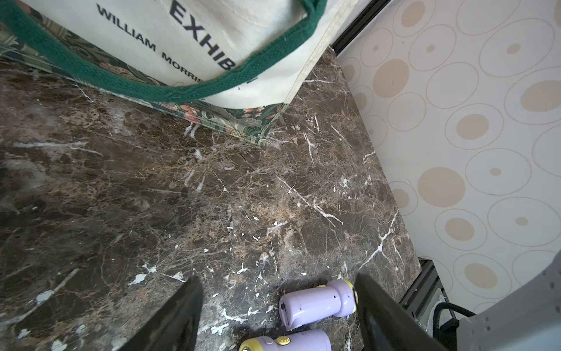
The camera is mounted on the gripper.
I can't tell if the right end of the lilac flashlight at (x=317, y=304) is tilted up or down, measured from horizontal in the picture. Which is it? up
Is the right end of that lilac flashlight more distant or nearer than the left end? more distant
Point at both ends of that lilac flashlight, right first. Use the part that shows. (x=356, y=294) and (x=279, y=314)
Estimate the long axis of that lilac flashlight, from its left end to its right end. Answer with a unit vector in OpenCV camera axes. x=0.85, y=0.12, z=0.51
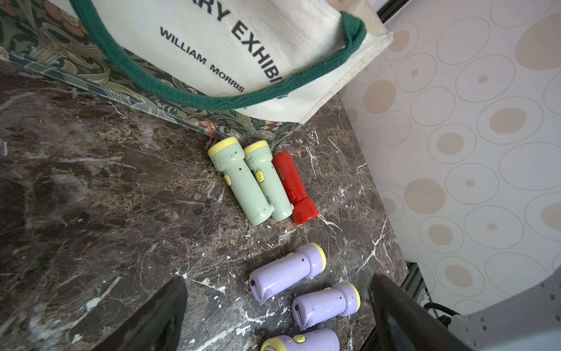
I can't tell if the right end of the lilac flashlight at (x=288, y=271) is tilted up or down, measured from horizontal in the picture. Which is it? up
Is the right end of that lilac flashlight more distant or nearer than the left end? more distant
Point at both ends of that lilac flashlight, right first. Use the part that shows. (x=324, y=252) and (x=250, y=291)
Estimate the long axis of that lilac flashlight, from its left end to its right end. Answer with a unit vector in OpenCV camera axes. x=0.77, y=-0.08, z=0.64
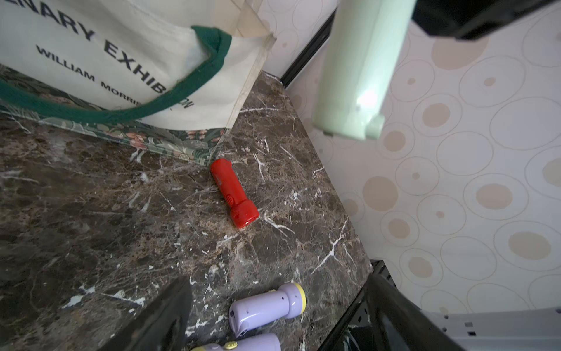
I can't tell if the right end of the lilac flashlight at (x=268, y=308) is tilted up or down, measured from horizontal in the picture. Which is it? up
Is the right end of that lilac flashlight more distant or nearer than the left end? more distant
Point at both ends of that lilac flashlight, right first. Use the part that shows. (x=305, y=295) and (x=229, y=321)
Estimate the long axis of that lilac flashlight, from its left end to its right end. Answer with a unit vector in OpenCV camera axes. x=0.78, y=0.11, z=0.62
